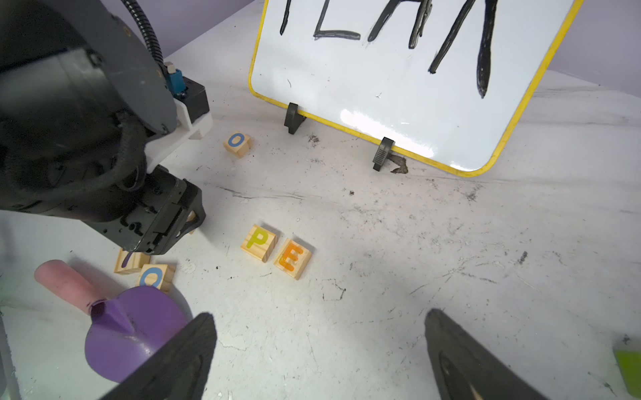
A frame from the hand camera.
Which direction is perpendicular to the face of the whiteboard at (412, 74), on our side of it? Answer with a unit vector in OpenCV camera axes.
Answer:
(-0.44, 0.11, -0.89)
